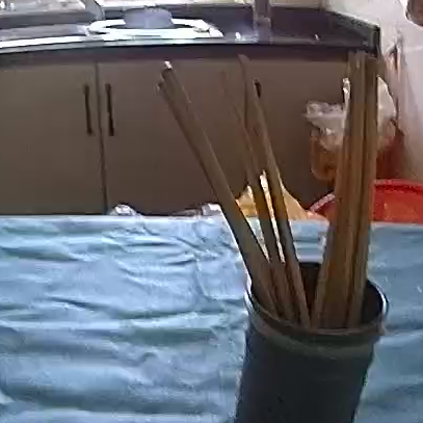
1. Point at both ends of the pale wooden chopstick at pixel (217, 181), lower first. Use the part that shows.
(271, 298) and (158, 66)
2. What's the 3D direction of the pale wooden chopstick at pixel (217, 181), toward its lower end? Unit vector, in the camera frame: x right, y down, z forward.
(0.42, 0.87, 0.26)
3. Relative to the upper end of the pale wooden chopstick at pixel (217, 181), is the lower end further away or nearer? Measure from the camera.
Further away.
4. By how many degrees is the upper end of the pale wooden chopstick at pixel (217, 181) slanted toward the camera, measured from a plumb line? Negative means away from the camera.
-4
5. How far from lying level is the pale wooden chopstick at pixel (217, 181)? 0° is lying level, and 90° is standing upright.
62°.
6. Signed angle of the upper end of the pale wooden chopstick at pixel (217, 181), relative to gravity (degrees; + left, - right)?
28
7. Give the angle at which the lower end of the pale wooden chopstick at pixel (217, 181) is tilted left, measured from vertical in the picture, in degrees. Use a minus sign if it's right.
-26
